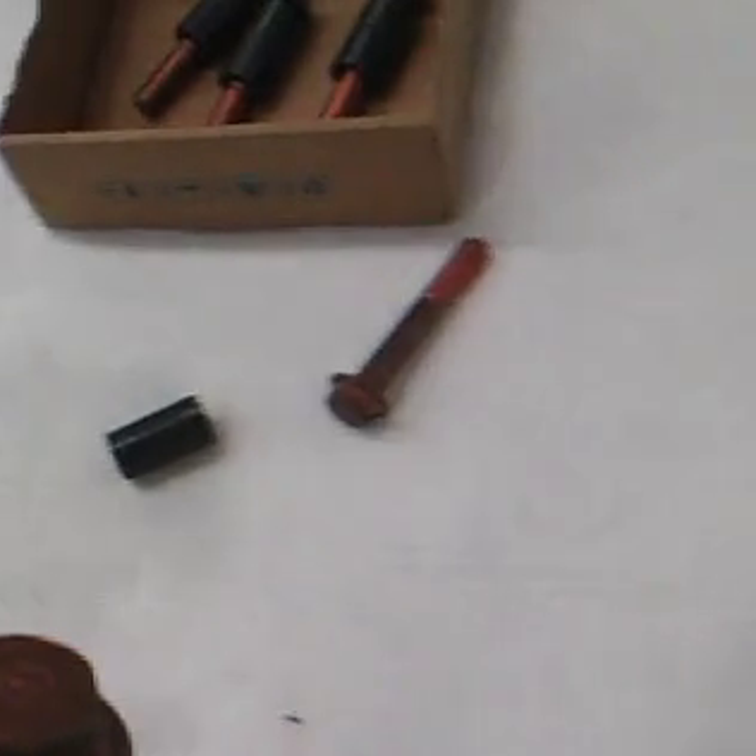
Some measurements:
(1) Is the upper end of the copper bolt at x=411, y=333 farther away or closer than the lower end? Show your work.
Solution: Ends: upper x=484, y=240; lower x=342, y=421
Axis, lower to upper (right, down, forward): [0.52, -0.70, 0.50]
Result: farther away
